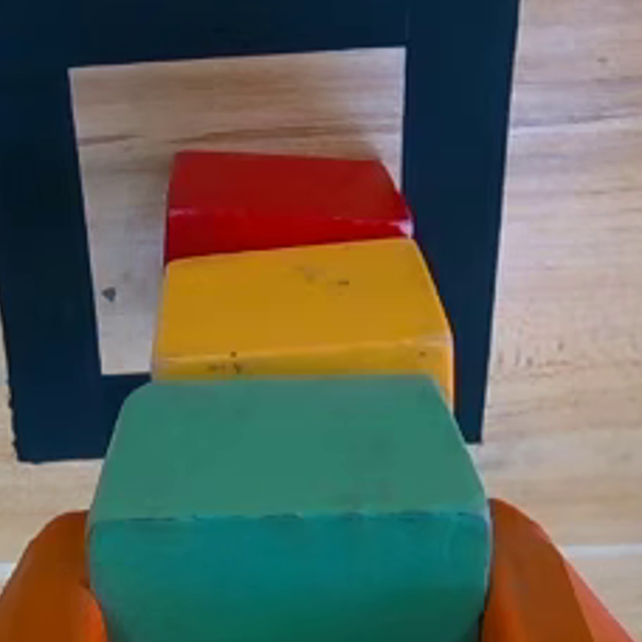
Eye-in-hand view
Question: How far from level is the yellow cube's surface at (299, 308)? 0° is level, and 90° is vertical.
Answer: 86 degrees

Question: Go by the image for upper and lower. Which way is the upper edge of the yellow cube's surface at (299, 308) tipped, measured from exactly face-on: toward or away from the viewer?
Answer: Away from the viewer

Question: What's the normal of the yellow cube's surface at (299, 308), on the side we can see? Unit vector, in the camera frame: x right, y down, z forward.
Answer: x=-0.04, y=-0.90, z=-0.43

